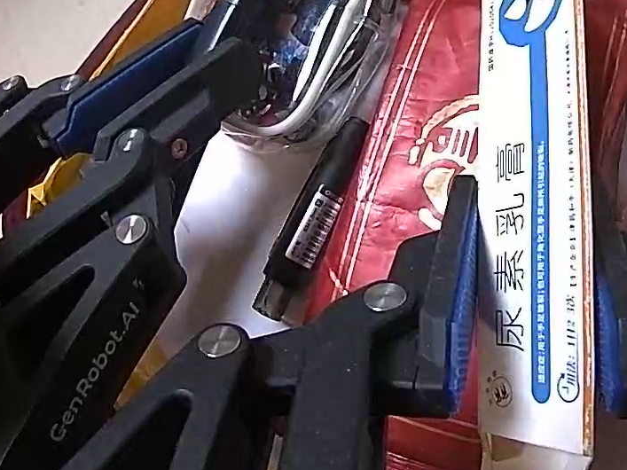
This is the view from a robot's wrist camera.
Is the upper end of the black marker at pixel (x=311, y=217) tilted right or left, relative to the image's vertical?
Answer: right
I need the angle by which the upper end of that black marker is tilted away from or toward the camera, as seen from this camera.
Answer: 1 deg toward the camera
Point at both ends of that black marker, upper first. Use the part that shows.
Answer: (x=360, y=118) and (x=266, y=316)
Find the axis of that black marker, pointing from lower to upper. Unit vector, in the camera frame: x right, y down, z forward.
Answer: [0.44, -0.90, -0.04]
